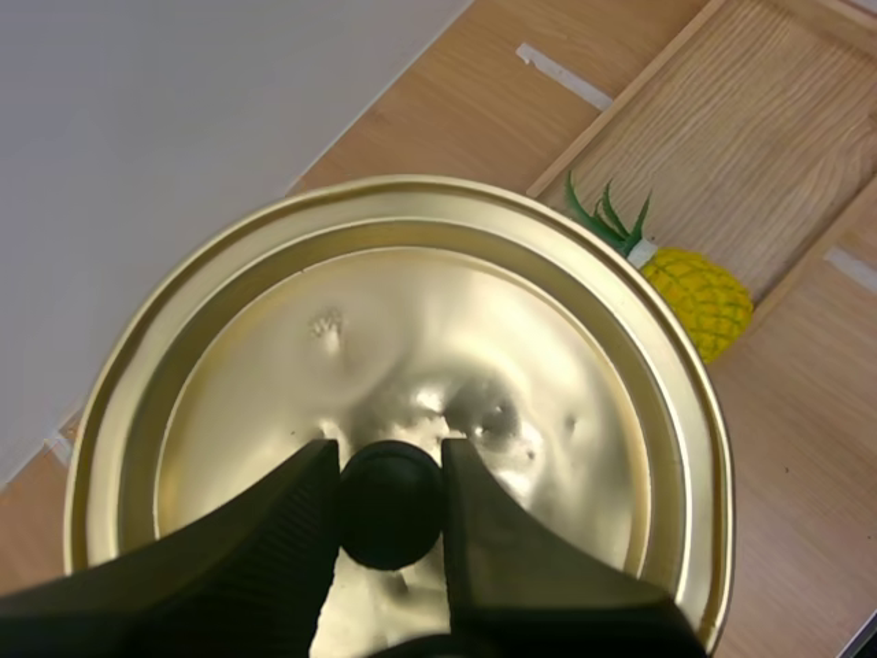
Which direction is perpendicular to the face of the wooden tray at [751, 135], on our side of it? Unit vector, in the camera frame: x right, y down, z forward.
[-0.18, -0.21, -0.96]
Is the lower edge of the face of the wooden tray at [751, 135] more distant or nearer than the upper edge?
nearer
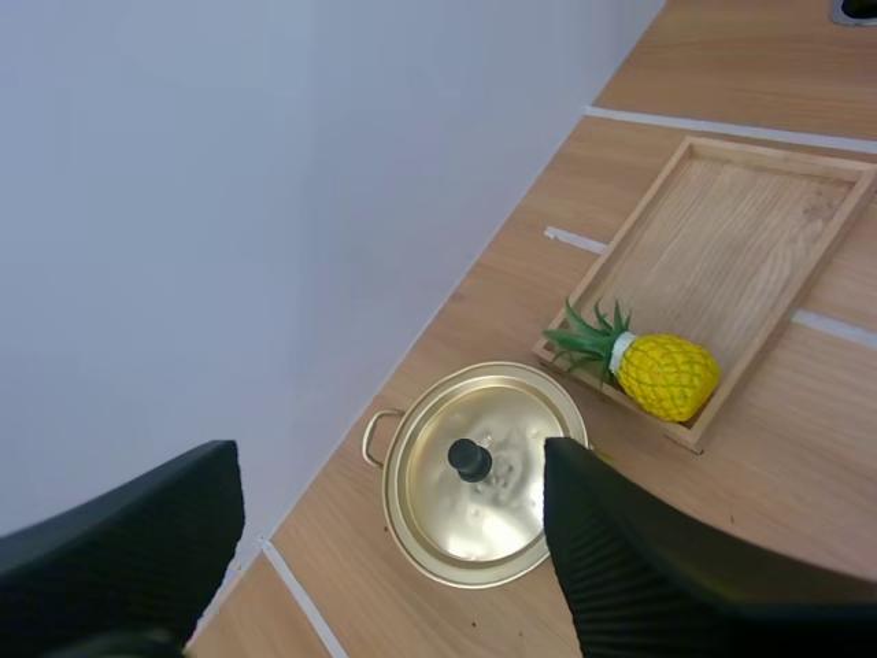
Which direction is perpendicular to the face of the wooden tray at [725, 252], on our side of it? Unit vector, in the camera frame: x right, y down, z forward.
[-0.51, -0.46, -0.73]
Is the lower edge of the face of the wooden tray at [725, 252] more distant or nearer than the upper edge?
nearer
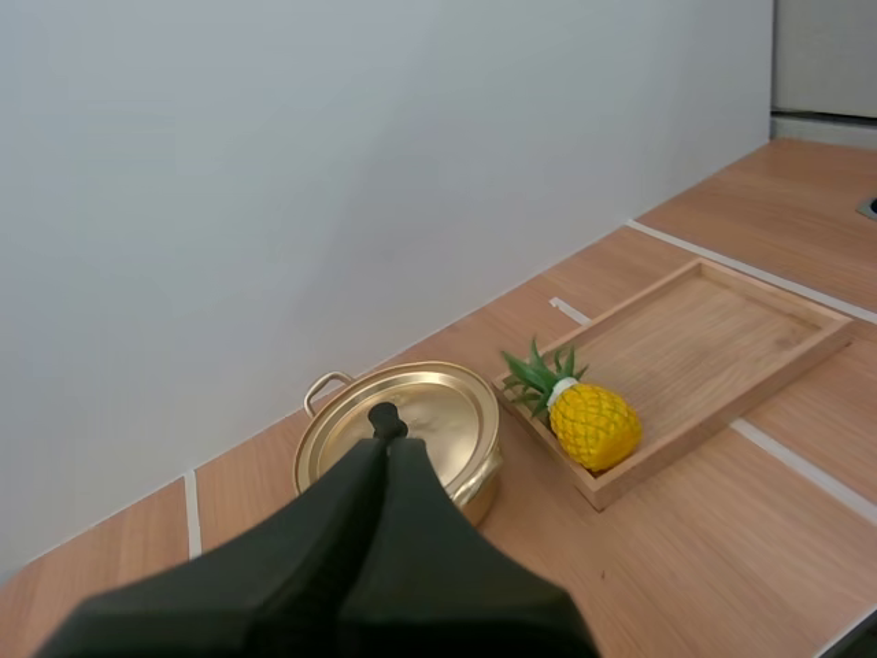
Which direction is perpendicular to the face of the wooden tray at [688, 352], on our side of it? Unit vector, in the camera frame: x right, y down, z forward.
[-0.32, -0.76, -0.57]
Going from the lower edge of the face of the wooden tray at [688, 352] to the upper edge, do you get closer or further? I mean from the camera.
further
